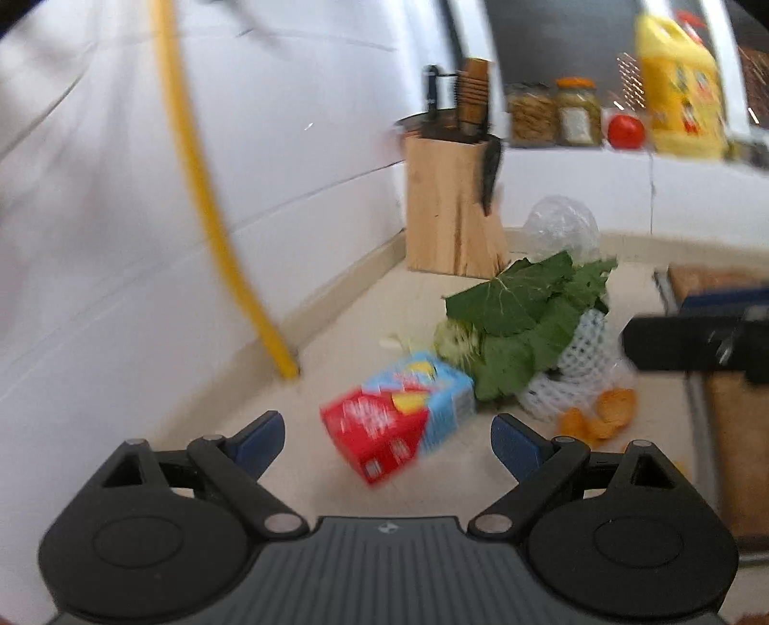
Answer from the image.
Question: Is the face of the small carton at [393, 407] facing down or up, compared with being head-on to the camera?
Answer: up

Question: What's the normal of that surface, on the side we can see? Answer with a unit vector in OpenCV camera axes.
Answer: x=-0.20, y=-0.83, z=-0.52

